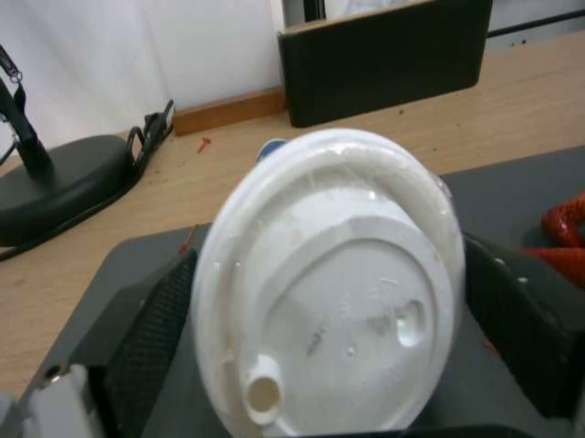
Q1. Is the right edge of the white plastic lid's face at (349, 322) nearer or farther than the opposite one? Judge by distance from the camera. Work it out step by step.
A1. Normal (right, down, forward): [0.18, 0.26, -0.95]
Result: farther

